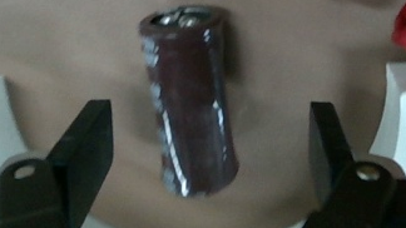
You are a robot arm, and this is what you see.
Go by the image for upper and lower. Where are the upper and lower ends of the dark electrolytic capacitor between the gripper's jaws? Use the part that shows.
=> (180, 6) and (202, 196)
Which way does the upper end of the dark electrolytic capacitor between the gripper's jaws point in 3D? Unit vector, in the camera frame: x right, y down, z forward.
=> [-0.11, -0.88, -0.46]
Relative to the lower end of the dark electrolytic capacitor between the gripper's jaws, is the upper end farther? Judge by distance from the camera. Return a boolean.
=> False
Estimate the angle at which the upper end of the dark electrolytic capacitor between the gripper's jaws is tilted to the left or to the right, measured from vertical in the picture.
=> To the left by 7 degrees.
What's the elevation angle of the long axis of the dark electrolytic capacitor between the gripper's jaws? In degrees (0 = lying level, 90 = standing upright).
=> 1 degree.
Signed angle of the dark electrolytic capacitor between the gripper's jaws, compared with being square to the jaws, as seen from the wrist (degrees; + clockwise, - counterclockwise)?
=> -4
